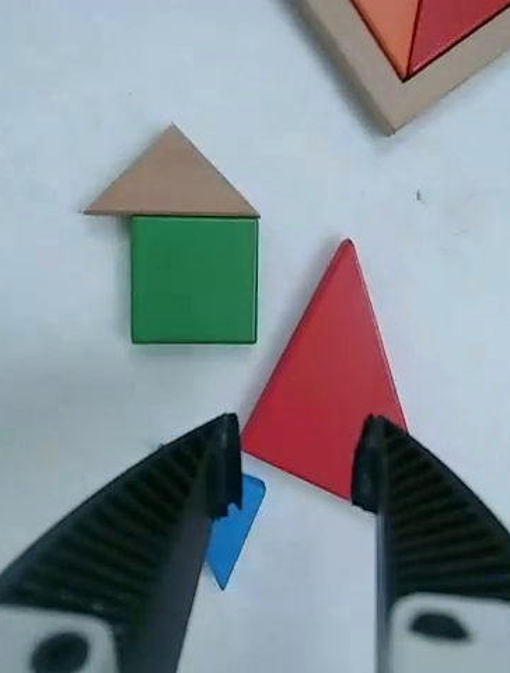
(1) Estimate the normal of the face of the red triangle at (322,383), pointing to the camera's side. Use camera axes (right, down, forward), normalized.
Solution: (0.04, 0.11, -0.99)
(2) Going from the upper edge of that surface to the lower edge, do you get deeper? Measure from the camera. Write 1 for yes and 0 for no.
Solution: 1
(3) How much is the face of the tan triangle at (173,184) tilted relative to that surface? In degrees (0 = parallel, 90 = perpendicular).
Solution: 9 degrees
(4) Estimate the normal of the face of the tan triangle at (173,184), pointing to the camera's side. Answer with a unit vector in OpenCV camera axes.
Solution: (0.05, -0.04, -1.00)
